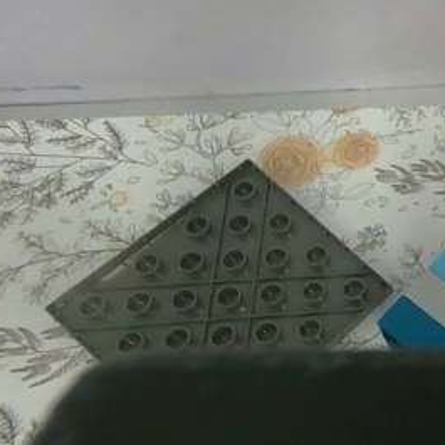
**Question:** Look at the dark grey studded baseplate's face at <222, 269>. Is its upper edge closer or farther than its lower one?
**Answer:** Farther

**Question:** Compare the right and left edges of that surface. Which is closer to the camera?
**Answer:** Right

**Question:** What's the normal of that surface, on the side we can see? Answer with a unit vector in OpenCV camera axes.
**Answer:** x=-0.27, y=-0.38, z=-0.89

